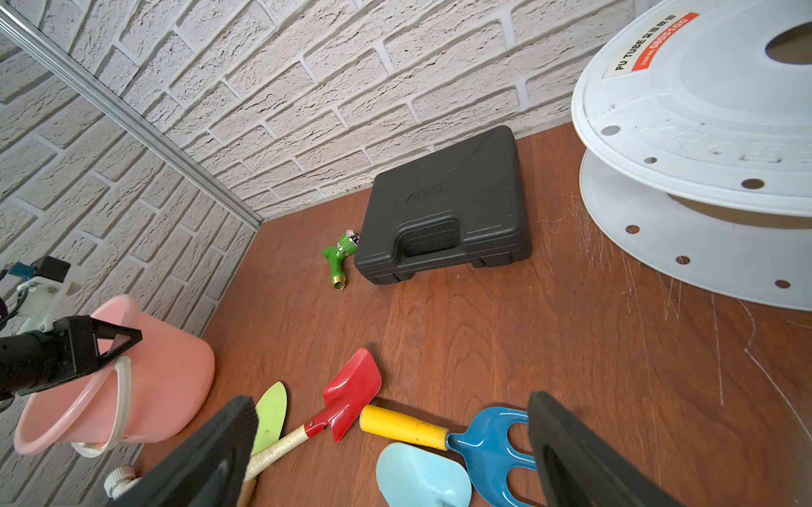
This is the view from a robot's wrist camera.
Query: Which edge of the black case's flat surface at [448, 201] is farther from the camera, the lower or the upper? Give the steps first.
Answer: Normal (right, down, forward): [-0.50, -0.51, -0.70]
Result: Upper.
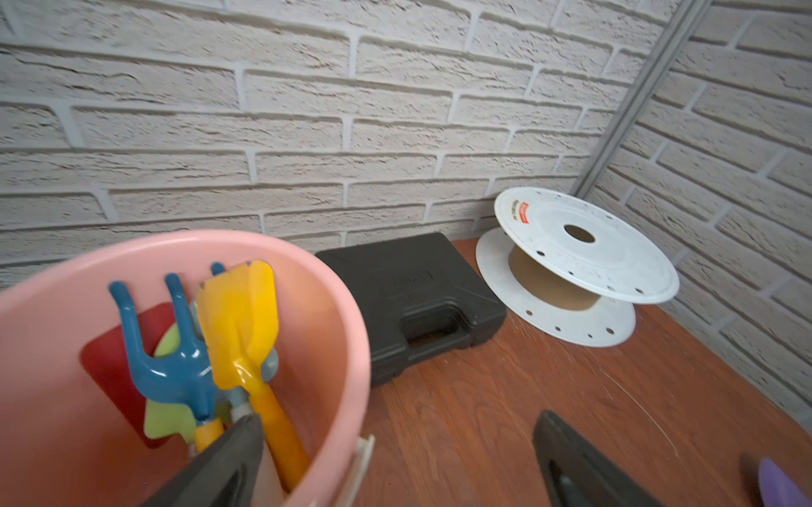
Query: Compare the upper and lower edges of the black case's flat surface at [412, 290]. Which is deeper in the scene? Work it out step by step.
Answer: Normal (right, down, forward): [0.15, -0.74, -0.66]
Result: Upper.
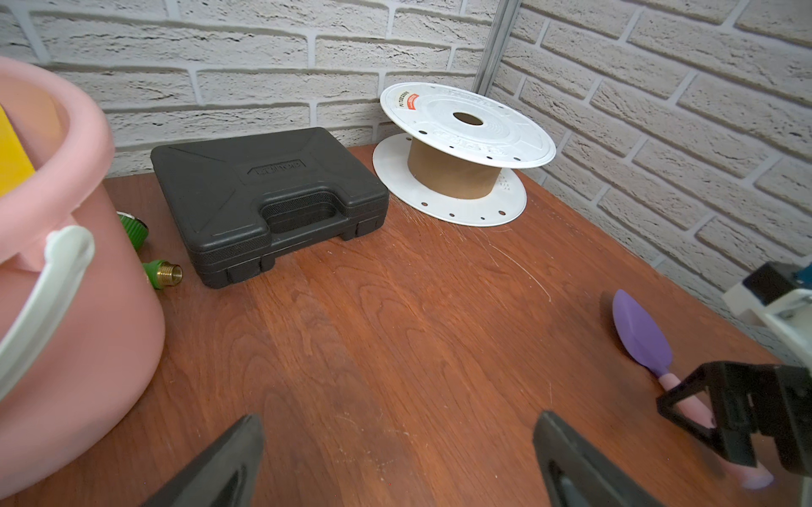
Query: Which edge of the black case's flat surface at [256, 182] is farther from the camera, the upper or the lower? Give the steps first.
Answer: Normal (right, down, forward): [0.20, -0.66, -0.72]
Result: Upper.
